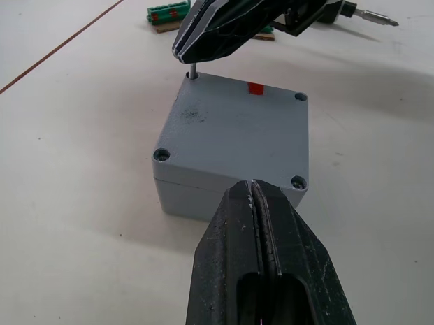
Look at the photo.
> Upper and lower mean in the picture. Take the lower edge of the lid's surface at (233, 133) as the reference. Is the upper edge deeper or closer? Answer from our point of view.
Deeper
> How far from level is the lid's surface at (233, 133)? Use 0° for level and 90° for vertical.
2 degrees
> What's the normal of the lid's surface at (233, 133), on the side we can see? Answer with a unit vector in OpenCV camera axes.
x=0.06, y=-0.56, z=-0.83
